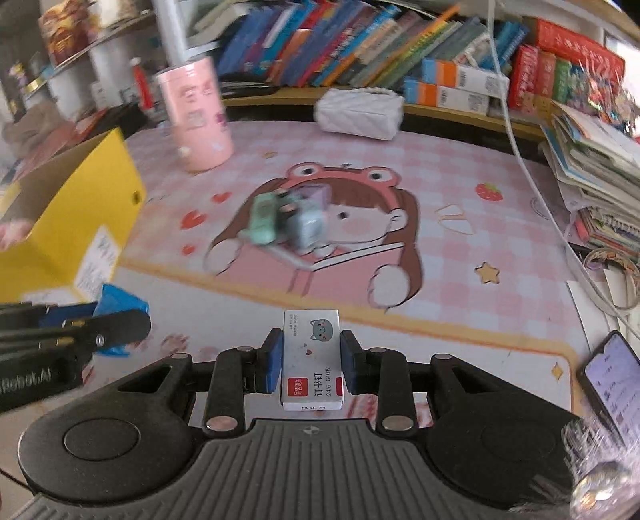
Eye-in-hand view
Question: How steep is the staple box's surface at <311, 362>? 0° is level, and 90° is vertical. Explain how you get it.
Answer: Normal (right, down, forward): x=0.03, y=-0.66, z=-0.75
Up: x=-0.07, y=-0.67, z=-0.74
Result: 6 degrees

